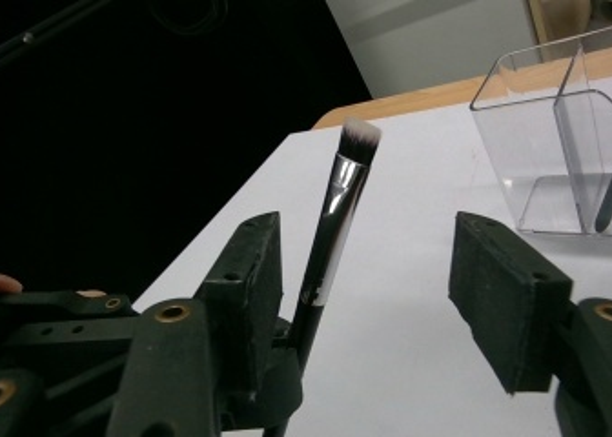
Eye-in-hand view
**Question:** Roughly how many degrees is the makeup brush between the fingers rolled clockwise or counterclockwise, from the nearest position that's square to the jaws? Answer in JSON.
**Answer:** {"direction": "clockwise", "degrees": 15}

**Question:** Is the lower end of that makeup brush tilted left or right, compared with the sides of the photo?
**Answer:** Left

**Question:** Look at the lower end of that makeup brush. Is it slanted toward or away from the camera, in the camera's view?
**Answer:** Away

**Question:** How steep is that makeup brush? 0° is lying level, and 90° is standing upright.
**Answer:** 44 degrees

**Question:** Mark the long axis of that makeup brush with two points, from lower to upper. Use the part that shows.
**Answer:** (291,369) and (365,121)

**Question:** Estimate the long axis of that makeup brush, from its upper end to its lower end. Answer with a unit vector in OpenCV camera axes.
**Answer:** [-0.23, 0.88, 0.42]

